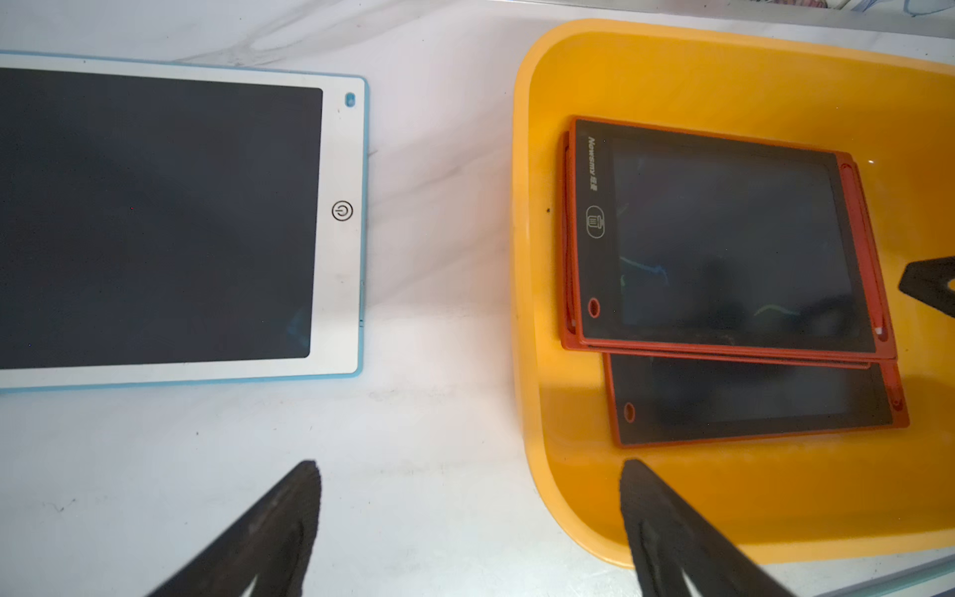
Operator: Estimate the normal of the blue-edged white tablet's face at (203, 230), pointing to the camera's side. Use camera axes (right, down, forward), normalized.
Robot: x=0.14, y=-0.16, z=-0.98
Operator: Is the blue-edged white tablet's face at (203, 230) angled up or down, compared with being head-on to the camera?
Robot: Up
